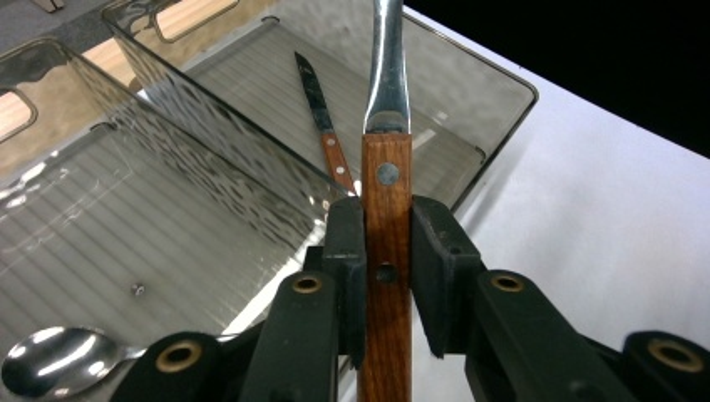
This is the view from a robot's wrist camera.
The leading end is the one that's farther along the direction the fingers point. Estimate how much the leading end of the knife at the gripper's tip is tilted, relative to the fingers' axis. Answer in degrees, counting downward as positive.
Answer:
-74
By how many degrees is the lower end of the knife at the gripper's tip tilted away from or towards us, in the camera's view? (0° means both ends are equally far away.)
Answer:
3 degrees away from us.
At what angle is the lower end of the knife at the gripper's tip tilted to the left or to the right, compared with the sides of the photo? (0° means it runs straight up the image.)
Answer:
0 degrees.
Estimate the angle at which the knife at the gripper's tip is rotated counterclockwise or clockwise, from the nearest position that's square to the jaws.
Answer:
1 degree counterclockwise.
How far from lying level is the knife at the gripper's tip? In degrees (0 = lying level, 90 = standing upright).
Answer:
31 degrees.
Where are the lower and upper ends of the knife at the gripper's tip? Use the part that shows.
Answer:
[388, 401] and [388, 0]
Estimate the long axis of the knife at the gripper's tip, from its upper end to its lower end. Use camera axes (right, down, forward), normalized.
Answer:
x=0.00, y=1.00, z=0.04
